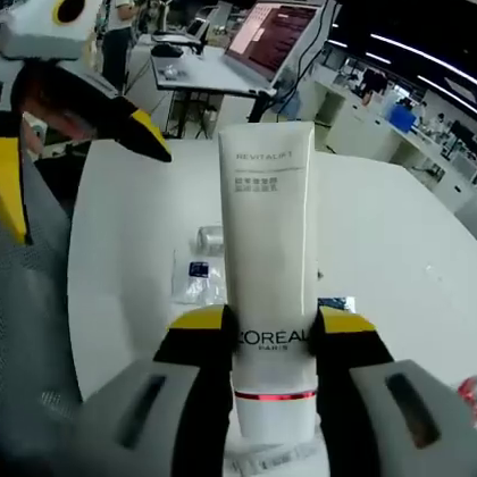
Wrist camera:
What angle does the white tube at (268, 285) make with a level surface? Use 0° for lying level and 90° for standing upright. 38°.
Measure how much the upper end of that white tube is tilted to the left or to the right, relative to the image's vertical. To the left by 1°.
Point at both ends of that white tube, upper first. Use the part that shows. (266, 122) and (273, 443)
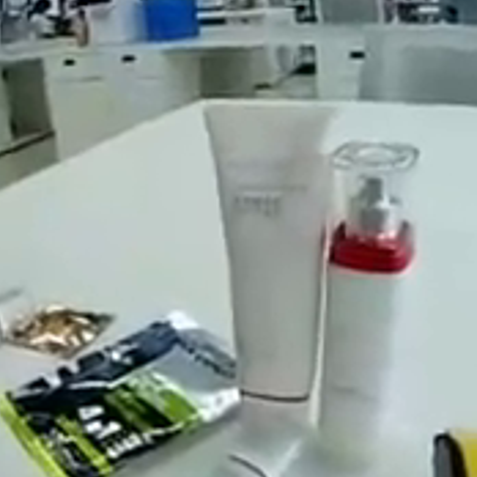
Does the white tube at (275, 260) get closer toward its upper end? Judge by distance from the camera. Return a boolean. True
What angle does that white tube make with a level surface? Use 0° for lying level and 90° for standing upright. 85°.
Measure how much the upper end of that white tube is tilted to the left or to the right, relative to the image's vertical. To the left by 2°.
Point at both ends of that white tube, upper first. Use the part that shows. (264, 101) and (277, 419)
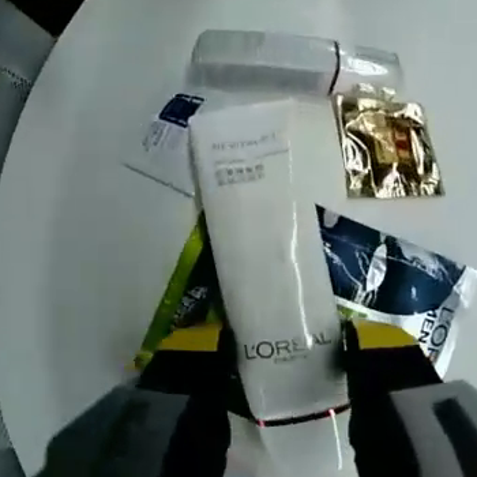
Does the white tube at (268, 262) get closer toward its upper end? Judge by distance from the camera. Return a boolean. False
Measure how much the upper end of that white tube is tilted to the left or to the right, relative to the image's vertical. To the left by 12°.
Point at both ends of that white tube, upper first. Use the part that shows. (239, 105) and (304, 415)
